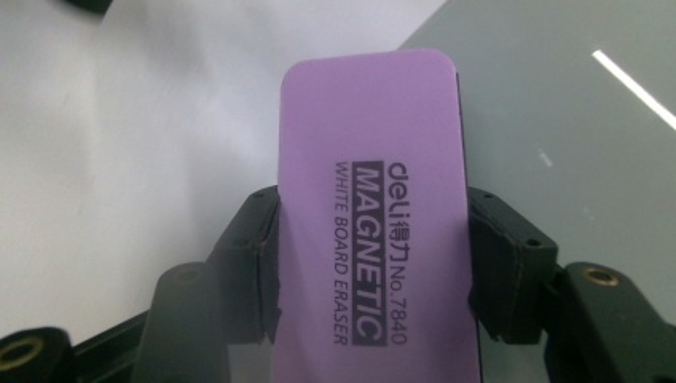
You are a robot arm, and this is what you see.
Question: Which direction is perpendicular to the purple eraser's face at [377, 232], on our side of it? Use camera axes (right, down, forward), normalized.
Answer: [-0.17, -0.21, -0.96]

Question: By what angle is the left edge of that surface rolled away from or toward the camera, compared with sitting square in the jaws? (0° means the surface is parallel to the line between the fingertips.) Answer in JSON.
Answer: {"direction": "away", "degrees": 10}

